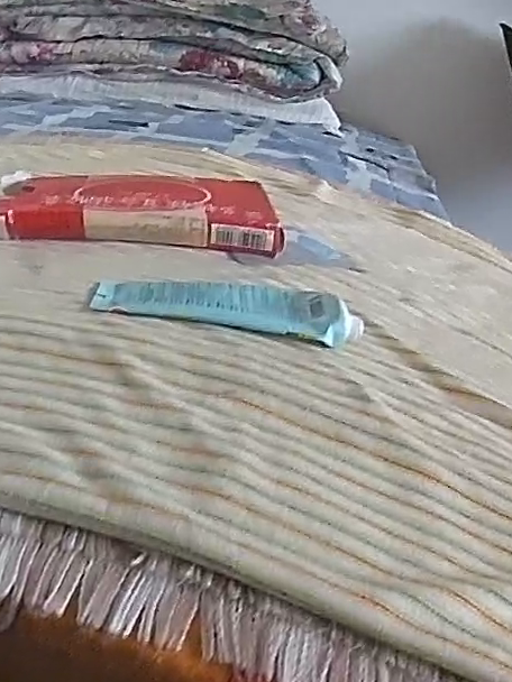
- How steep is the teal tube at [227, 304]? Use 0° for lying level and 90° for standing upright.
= 6 deg.
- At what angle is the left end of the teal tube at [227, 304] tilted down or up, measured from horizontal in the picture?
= Up by 6 deg.
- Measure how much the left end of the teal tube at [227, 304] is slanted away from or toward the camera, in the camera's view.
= 0 deg.
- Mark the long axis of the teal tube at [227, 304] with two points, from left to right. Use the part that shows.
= [90, 297] and [363, 325]
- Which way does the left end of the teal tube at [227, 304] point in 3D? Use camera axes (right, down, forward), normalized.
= (-1.00, -0.07, -0.03)
